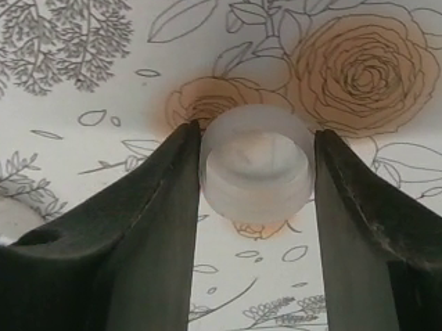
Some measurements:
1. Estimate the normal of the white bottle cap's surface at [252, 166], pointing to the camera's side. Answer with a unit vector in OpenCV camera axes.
[-0.05, 0.52, -0.85]
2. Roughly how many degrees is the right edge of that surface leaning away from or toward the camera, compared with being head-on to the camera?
0°.
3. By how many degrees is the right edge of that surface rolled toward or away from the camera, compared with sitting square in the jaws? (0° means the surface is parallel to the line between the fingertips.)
Away from the camera by 1°.
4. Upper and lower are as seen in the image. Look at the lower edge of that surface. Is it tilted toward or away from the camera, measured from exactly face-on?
Away from the camera.
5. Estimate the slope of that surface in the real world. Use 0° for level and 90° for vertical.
10°.
